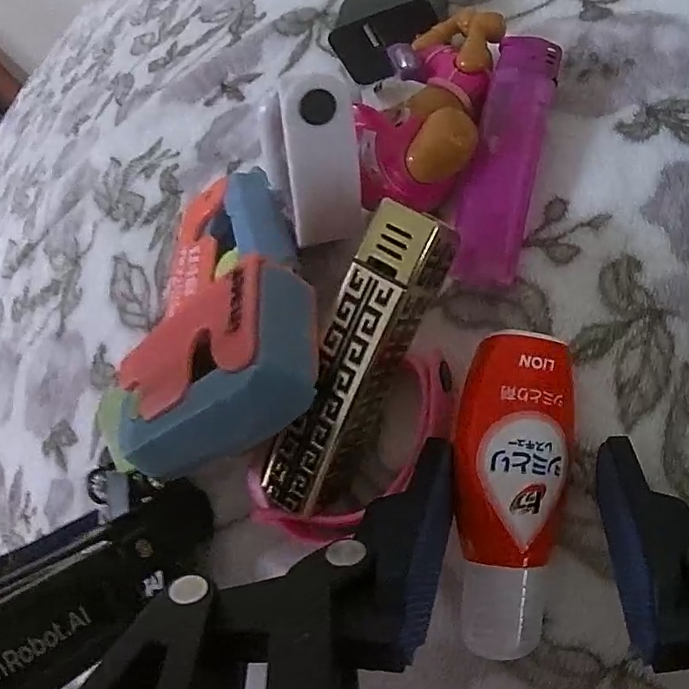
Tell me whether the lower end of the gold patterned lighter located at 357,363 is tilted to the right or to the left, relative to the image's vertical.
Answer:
Left.
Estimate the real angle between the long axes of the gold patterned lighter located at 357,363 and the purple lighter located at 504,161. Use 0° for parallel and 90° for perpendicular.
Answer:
20°.
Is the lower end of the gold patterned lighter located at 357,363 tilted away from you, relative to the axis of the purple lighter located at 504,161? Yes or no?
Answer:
Yes.
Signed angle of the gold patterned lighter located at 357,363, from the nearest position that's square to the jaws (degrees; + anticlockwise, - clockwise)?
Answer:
-25
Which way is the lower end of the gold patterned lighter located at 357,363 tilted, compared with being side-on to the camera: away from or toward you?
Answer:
Away.
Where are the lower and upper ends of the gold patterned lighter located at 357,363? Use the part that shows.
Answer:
300,516 and 422,213
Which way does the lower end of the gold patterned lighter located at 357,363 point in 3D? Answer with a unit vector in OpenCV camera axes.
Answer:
x=-0.36, y=0.88, z=0.29
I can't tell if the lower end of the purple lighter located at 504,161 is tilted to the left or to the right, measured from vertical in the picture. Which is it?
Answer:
Left.
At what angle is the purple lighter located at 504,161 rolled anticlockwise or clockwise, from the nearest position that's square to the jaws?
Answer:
Clockwise by 11°.
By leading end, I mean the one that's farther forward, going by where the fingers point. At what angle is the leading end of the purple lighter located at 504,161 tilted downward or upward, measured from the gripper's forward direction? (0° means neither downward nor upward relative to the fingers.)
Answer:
Up by 68°.
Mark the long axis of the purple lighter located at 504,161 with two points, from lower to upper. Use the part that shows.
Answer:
478,288 and 531,36
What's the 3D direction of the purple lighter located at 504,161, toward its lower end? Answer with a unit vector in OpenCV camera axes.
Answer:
x=-0.19, y=0.98, z=0.00
